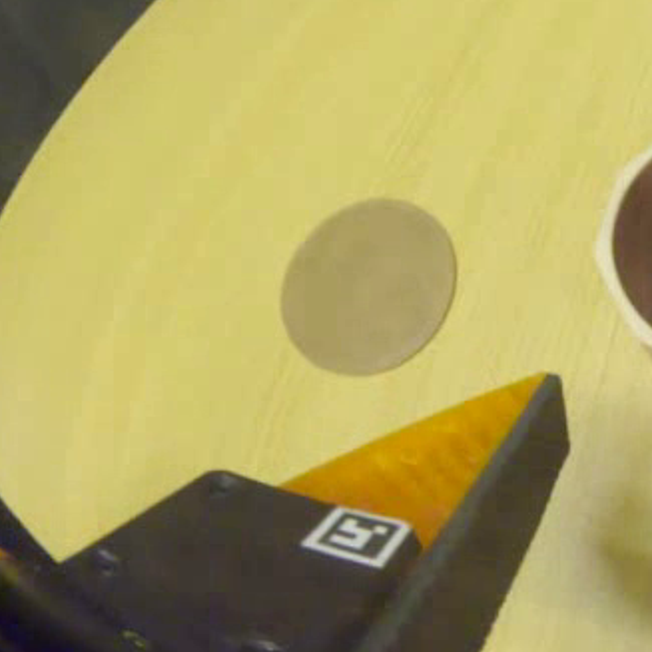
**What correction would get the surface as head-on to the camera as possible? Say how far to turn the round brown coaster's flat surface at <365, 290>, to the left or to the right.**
turn it right by 34 degrees

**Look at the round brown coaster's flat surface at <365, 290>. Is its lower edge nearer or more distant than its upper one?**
nearer

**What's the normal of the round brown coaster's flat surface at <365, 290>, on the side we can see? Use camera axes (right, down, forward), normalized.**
x=-0.58, y=-0.30, z=-0.76

